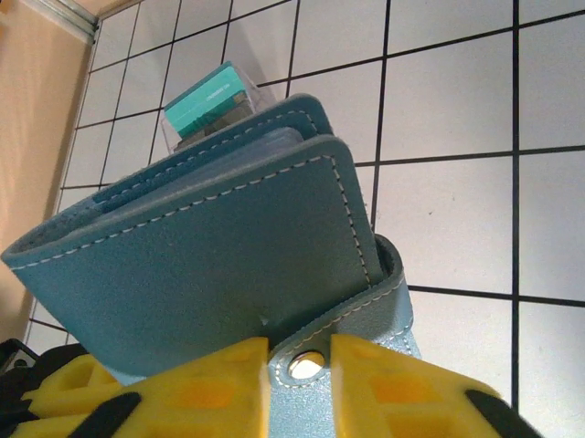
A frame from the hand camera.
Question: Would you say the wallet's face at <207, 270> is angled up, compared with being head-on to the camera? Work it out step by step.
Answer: Normal (right, down, forward): (0.08, 0.48, -0.87)
Result: no

